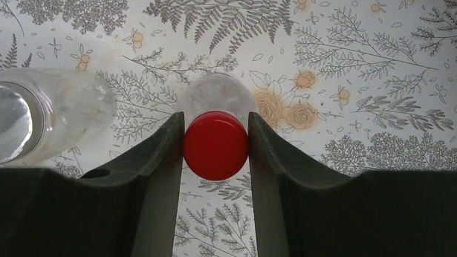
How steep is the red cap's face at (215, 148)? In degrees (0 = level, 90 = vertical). 2°
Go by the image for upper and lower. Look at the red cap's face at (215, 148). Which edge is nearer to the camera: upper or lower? upper
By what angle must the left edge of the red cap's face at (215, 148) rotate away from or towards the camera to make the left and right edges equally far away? 0°
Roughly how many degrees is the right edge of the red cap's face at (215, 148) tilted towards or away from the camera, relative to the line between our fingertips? 1° away
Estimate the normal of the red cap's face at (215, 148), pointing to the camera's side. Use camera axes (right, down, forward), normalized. (0.04, 0.20, -0.98)
